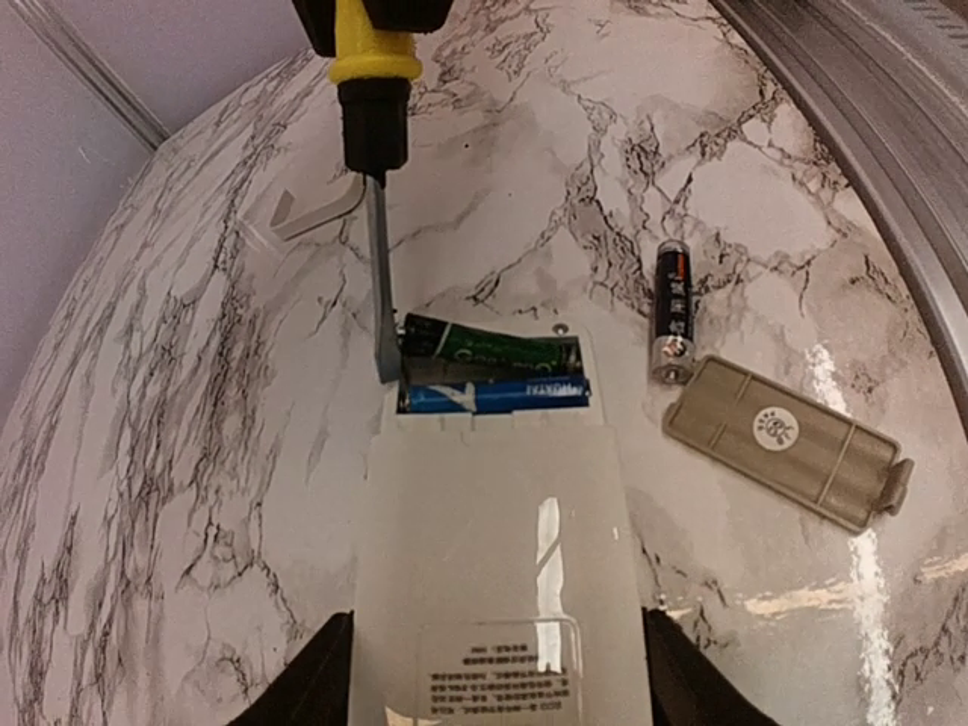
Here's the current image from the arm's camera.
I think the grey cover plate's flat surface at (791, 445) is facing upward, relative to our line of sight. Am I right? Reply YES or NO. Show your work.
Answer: Normal (right, down, forward): (-0.43, -0.47, -0.77)
Result: YES
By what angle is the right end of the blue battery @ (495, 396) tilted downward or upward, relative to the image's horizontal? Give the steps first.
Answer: Ends: right (589, 391); left (401, 401)
Result: upward by 3°
